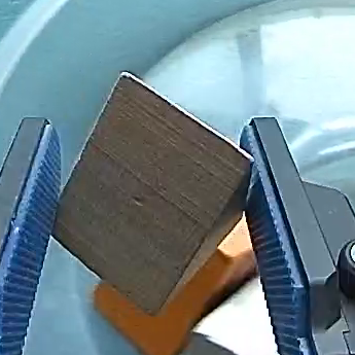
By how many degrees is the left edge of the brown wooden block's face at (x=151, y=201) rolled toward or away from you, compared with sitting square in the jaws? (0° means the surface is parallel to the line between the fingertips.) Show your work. Normal (right, down, forward): x=-0.43, y=0.25, z=-0.87
Line between the fingertips: x=1.00, y=0.00, z=0.04
Result: away from me by 28 degrees
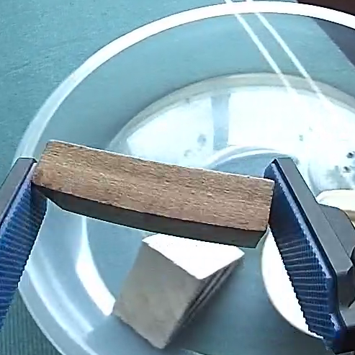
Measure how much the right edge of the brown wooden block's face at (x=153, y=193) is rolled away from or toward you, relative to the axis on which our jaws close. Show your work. Normal (right, down, forward): x=-0.05, y=-0.41, z=-0.91
Line between the fingertips: x=1.00, y=0.00, z=0.05
Result: toward me by 5 degrees
